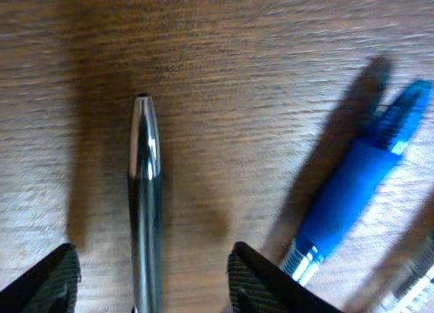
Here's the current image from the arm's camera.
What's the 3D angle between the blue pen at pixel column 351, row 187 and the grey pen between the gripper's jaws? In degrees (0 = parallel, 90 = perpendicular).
9 degrees
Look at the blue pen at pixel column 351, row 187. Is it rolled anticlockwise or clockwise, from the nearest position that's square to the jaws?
Clockwise
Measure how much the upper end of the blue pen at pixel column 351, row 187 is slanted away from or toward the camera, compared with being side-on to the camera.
25 degrees toward
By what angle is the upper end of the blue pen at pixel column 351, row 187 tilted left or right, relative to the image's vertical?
34 degrees right
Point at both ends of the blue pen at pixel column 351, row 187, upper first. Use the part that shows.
column 423, row 80 and column 291, row 277
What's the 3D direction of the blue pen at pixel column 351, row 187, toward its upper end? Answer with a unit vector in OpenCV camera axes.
(0.28, -0.85, -0.46)
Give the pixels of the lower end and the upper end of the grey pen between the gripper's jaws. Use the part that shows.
column 144, row 312 and column 144, row 94
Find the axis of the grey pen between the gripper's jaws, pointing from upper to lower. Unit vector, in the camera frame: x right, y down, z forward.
(-0.12, 0.87, 0.47)
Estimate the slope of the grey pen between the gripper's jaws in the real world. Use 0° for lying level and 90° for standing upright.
3 degrees
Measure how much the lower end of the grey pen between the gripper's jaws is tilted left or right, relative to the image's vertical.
0 degrees
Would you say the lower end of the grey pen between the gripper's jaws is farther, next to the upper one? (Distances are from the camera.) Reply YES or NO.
YES
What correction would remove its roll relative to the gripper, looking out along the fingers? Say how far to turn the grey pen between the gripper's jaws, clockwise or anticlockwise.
Turn it 1 degree anticlockwise
